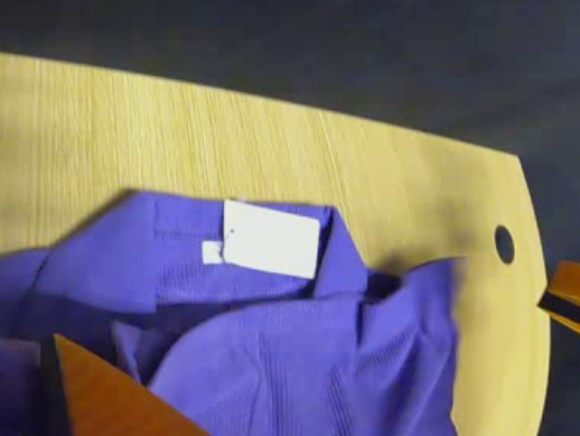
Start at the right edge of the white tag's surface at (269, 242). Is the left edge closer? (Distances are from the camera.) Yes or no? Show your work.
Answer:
Normal (right, down, forward): (0.61, -0.28, -0.74)
Result: yes
